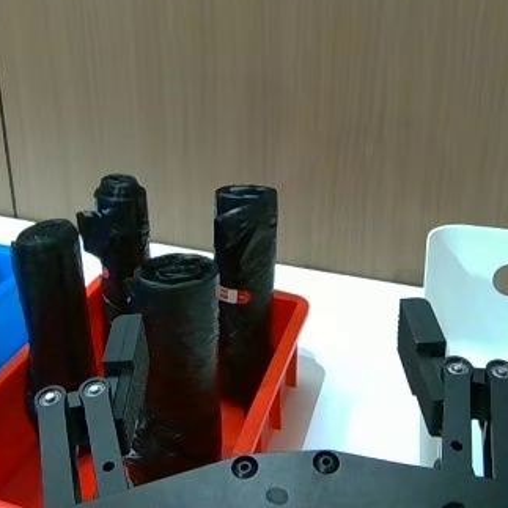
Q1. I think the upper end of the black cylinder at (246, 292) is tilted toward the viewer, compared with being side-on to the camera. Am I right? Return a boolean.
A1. True

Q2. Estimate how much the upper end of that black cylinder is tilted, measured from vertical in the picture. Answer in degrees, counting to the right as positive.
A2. 1

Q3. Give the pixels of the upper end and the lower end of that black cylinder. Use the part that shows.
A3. (248, 186) and (244, 406)

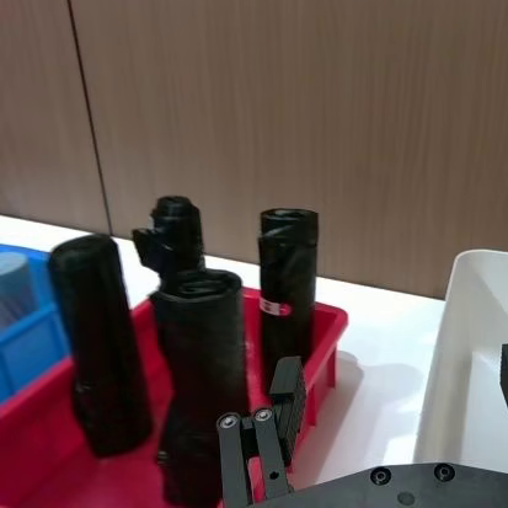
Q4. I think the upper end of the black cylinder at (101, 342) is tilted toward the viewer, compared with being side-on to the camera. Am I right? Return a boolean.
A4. True

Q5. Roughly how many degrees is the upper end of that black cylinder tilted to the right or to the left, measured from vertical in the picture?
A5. To the left by 12 degrees.

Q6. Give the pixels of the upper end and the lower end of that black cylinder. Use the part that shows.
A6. (78, 237) and (125, 451)

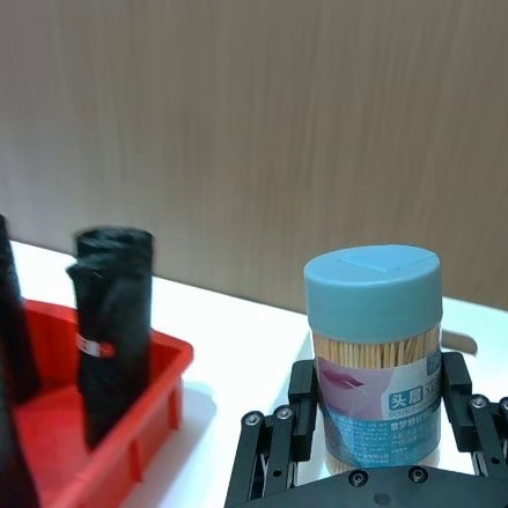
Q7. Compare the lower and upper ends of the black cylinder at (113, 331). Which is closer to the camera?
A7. The upper end.

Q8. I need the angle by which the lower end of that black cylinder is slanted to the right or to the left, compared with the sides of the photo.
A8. To the left by 1 degree.

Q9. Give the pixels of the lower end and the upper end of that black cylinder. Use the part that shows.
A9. (112, 443) and (115, 227)

